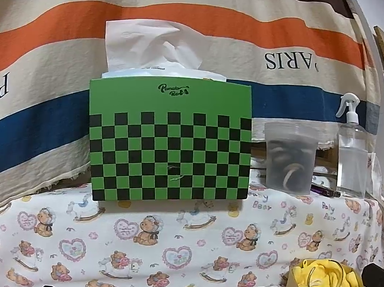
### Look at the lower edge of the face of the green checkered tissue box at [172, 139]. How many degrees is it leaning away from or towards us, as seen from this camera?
towards us by 1 deg

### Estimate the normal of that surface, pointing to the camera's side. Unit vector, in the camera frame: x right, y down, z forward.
x=0.22, y=0.01, z=-0.98

